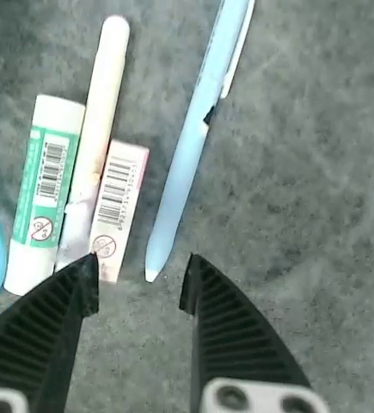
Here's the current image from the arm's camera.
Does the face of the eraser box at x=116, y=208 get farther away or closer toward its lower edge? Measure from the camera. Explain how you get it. Normal (right, down, forward): [0.19, 0.17, -0.97]
Result: Farther away
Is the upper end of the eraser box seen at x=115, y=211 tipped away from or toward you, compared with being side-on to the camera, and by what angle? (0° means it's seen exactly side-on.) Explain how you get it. Ends: upper x=128, y=142; lower x=102, y=281
Axis, lower to upper (right, down, forward): [0.21, -0.97, -0.13]
Result: Toward by 11°
